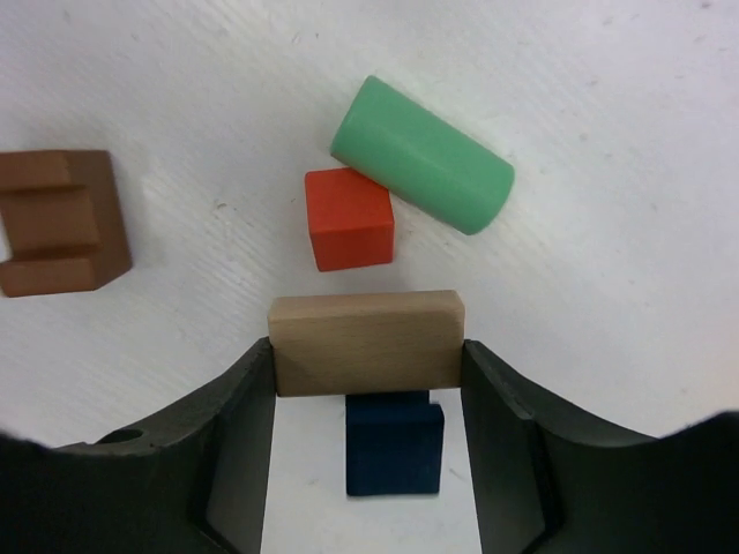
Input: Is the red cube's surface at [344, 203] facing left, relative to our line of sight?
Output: yes
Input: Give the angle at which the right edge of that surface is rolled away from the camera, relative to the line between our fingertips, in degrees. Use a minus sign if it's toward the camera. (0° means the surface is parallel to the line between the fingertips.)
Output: -4
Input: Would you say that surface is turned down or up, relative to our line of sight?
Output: up
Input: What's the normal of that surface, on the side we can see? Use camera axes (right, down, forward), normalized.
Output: x=-0.09, y=-0.36, z=-0.93
